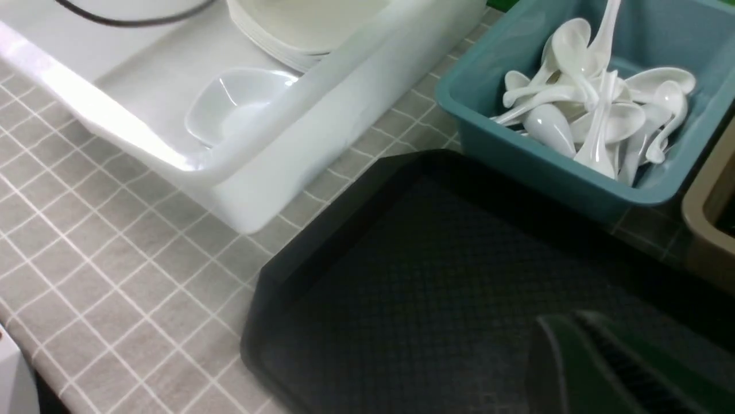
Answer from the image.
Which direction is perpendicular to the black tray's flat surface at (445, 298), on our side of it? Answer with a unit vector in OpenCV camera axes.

x=-0.06, y=-0.59, z=-0.80

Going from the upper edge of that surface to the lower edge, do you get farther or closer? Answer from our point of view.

closer

